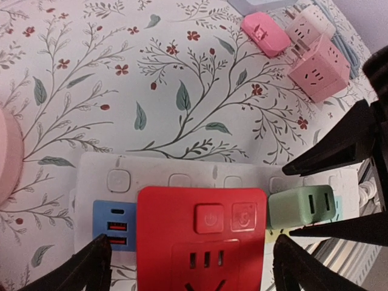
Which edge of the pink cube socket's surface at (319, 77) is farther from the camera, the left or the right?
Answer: Left.
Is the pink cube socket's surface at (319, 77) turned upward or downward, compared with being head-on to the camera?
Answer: Down.
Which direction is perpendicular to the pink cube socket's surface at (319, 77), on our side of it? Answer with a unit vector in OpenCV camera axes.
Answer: (-0.59, 0.73, -0.34)
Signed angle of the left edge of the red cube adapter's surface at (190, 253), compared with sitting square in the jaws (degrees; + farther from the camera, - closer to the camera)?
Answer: -15
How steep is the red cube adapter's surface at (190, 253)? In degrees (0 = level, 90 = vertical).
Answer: 2 degrees.
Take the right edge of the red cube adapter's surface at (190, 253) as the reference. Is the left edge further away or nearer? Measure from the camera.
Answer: Nearer.
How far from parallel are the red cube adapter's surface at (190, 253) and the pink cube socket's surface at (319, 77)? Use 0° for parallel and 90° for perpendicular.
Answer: 89 degrees.
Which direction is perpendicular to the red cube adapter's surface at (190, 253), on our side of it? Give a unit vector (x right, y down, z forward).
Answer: (0.26, -0.21, -0.94)
